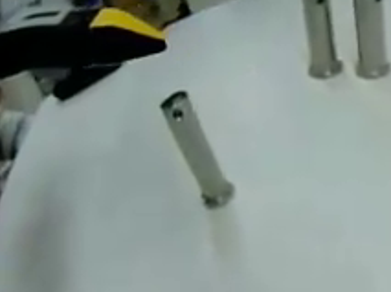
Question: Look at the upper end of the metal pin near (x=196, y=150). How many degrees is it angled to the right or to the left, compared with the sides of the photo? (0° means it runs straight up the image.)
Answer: Left by 26°.

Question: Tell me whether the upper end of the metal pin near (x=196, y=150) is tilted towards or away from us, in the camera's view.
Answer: Towards.

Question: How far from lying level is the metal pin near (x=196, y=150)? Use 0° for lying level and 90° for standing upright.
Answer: 89°.

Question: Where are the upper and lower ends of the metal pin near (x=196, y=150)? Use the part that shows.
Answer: (x=170, y=96) and (x=224, y=204)

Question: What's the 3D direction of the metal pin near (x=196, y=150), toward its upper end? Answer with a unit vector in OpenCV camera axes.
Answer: [-0.41, -0.76, -0.50]

